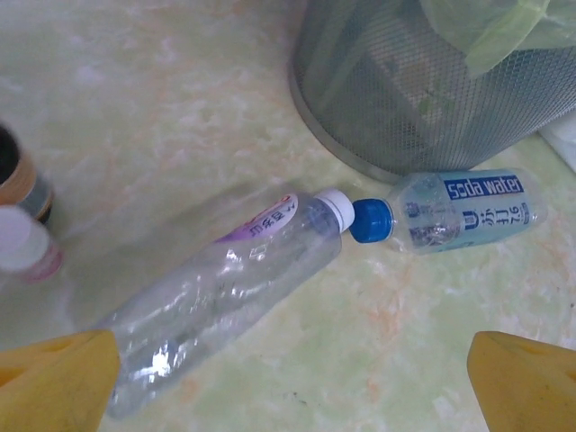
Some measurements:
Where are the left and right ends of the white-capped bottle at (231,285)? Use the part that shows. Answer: (91,390) and (347,198)
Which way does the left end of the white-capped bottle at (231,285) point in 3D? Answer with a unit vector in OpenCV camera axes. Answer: (-0.73, 0.52, -0.44)
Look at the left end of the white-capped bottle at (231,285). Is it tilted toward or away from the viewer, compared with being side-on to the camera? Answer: toward
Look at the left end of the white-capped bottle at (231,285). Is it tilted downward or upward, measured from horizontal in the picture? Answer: down
